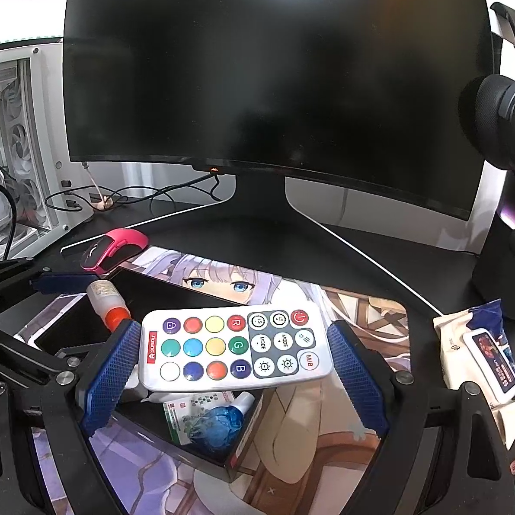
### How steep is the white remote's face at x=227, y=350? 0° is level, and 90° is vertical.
16 deg

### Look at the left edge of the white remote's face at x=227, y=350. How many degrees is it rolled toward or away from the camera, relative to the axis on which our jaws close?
0 deg

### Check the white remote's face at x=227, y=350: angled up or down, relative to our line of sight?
up

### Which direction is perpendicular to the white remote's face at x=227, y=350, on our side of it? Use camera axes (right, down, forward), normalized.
x=0.06, y=-0.64, z=-0.76

